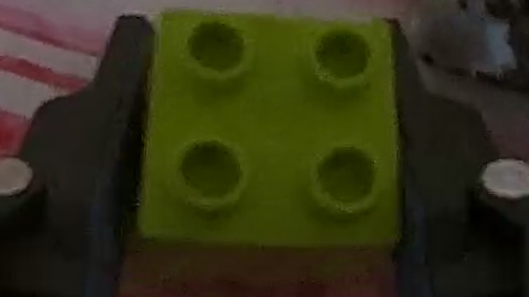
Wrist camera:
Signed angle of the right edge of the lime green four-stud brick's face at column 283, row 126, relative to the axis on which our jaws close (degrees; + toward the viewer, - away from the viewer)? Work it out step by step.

Normal (right, down, forward): [0.04, -0.27, -0.96]
Line between the fingertips: [1.00, 0.00, 0.03]
Result: -1

